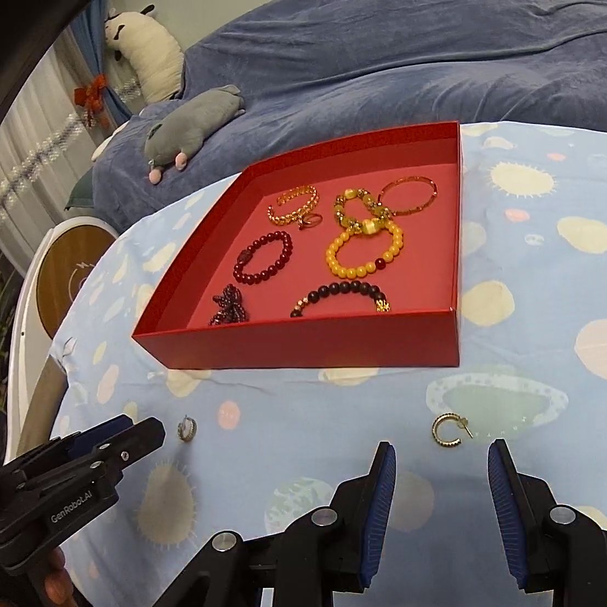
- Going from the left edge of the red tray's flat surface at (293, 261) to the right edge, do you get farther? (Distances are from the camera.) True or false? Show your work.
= Normal (right, down, forward): [-0.43, -0.62, -0.66]
Result: False.
